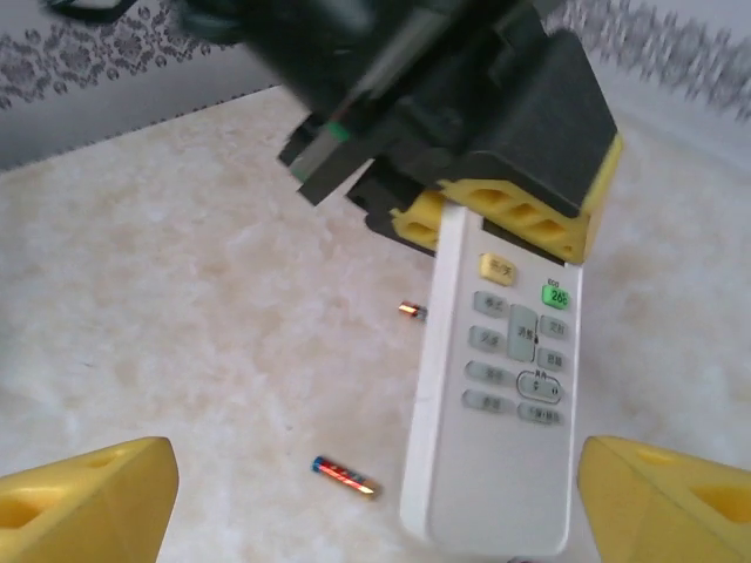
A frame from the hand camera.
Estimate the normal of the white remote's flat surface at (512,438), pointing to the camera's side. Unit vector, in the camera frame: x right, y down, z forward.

[0.46, -0.16, -0.87]

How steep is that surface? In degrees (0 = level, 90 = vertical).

40°.

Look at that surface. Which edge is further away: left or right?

The right edge.

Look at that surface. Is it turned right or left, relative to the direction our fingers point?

Right.

